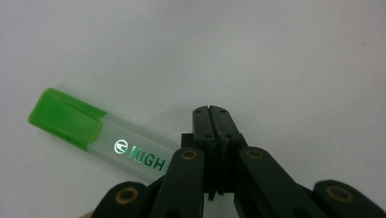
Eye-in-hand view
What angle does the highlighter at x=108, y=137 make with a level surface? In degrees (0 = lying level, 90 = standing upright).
11 degrees
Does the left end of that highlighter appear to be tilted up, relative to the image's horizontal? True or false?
true
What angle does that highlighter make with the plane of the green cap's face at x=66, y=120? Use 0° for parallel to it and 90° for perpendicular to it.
7 degrees
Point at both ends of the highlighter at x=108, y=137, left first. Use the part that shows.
x=35, y=102 and x=169, y=166
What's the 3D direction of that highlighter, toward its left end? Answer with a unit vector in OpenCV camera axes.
(-0.89, -0.45, -0.09)
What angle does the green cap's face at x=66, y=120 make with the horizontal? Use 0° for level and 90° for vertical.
4 degrees
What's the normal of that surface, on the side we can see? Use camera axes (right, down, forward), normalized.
(0.03, -0.13, -0.99)
